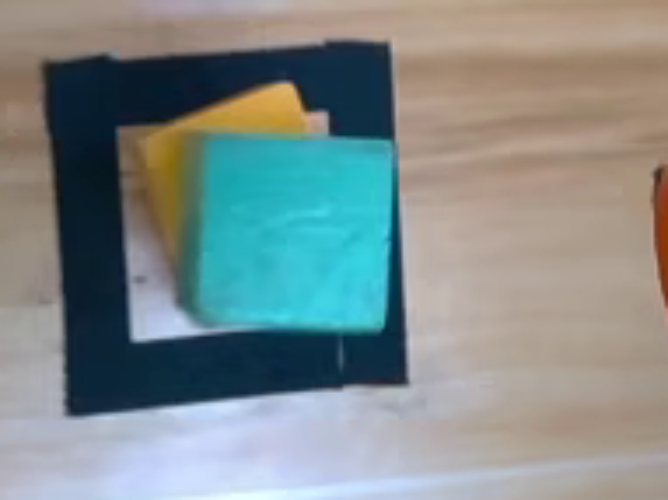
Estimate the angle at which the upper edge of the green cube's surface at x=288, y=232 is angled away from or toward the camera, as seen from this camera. Toward by 6°.
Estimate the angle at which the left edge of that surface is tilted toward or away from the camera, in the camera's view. Toward by 11°.
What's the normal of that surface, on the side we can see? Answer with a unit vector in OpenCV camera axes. [0.23, 0.11, -0.97]
